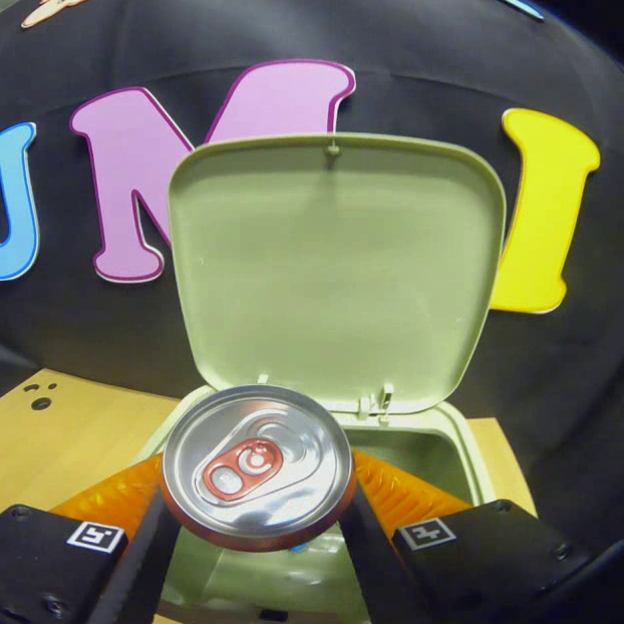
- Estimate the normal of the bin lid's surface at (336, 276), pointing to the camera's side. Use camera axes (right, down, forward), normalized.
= (-0.10, 0.44, -0.89)
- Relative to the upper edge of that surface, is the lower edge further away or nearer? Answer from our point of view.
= further away
